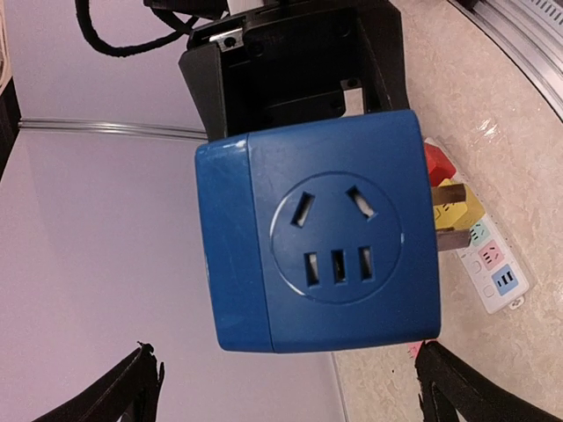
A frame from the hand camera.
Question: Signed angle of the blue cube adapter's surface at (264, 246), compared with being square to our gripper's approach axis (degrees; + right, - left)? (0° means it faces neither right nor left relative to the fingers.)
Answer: -14

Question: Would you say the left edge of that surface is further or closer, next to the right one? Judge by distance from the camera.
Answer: further

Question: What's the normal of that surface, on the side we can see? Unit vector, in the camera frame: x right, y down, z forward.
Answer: [-0.22, 0.00, -0.98]

